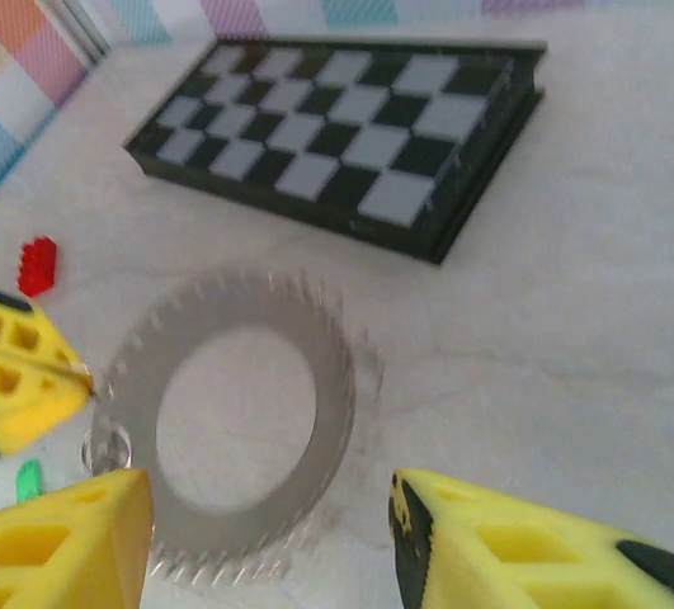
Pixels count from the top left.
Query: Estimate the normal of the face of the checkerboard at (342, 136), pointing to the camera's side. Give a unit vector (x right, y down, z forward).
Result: [-0.28, -0.50, -0.82]
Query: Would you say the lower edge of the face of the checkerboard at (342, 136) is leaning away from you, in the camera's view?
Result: Nope
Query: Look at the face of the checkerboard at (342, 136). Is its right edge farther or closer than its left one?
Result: Closer
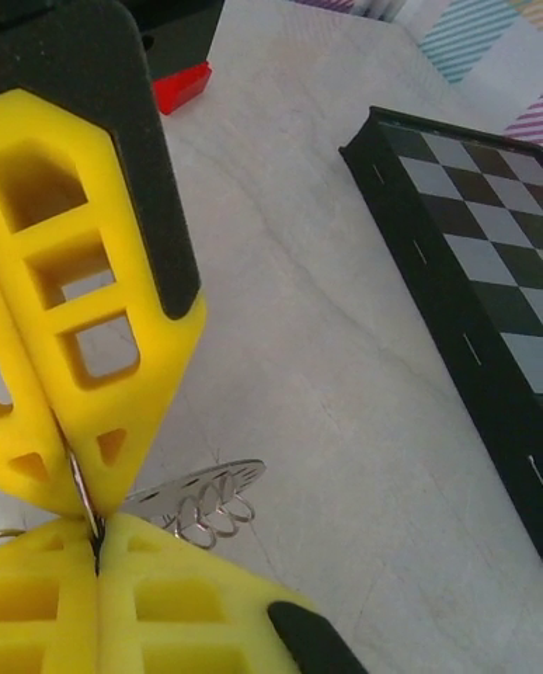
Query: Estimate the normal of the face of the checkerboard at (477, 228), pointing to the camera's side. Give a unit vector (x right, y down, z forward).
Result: [0.49, -0.55, -0.67]
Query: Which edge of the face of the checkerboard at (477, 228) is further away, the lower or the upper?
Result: The upper edge
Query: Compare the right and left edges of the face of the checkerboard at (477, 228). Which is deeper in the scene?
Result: The right edge
